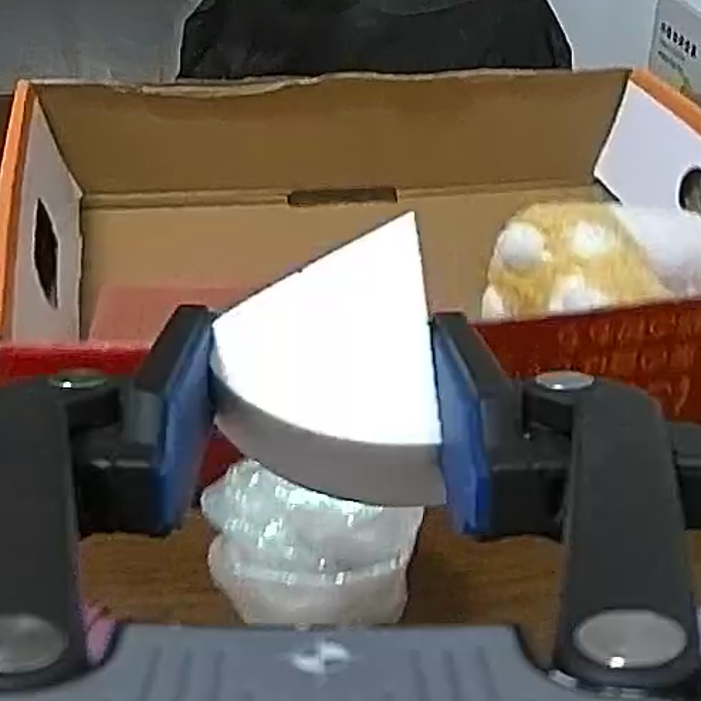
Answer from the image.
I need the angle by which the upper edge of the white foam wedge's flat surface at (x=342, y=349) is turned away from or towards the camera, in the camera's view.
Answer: 48 degrees away from the camera
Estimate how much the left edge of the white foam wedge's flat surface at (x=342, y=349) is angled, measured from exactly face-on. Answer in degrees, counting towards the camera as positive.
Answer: -5
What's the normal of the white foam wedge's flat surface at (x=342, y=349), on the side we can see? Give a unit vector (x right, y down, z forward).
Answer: (-0.05, -0.74, -0.67)
